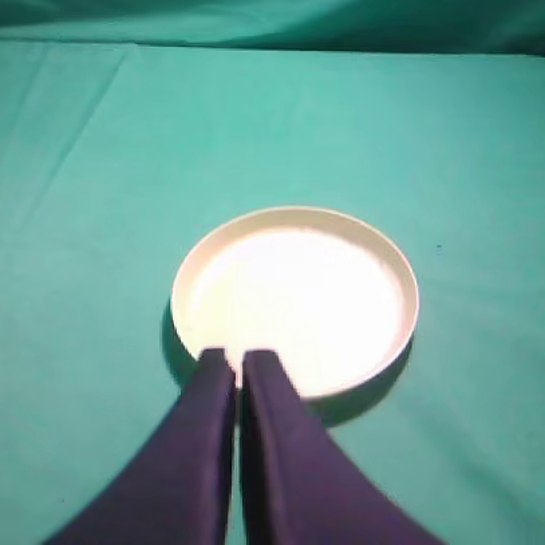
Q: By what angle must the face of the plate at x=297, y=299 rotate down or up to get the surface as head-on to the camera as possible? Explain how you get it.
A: Normal (right, down, forward): (-0.07, -0.66, -0.75)
Result: Turn it down by 39 deg.
